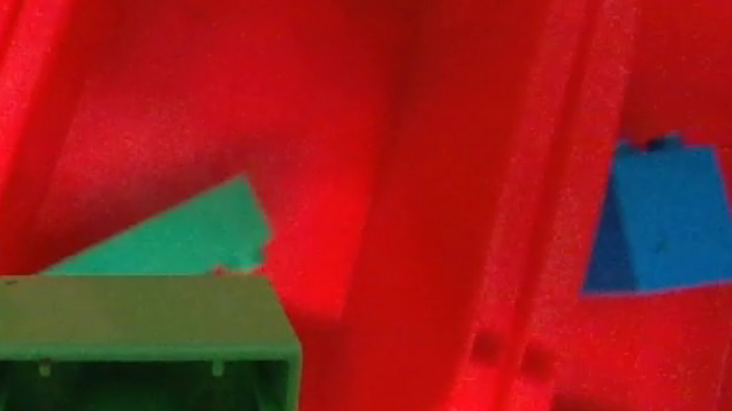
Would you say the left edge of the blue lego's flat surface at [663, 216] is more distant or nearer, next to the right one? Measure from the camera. Nearer
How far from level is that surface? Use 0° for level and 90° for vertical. 4 degrees
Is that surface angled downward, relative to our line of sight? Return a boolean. False
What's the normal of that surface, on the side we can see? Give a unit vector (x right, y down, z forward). [0.34, -0.15, -0.93]
